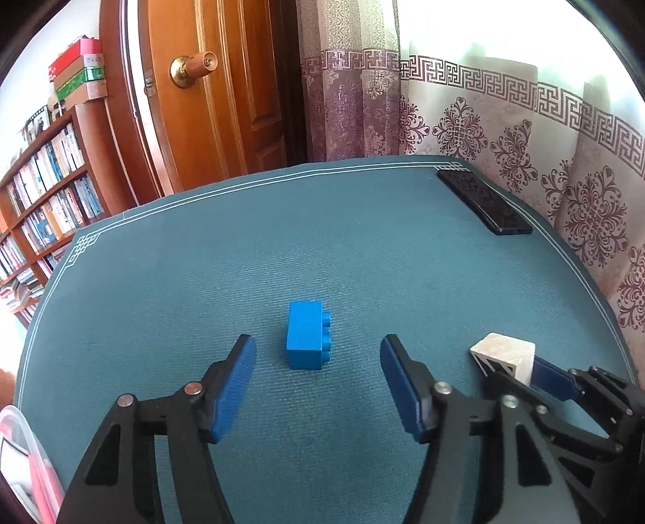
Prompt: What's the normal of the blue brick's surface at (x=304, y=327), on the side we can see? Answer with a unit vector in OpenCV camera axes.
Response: [-0.05, -0.69, -0.73]

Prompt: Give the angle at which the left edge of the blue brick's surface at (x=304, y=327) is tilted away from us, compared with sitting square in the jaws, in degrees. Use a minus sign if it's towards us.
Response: 4

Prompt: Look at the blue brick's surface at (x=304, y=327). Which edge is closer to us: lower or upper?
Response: Lower.

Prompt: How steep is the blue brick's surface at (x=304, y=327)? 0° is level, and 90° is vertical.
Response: 3 degrees.

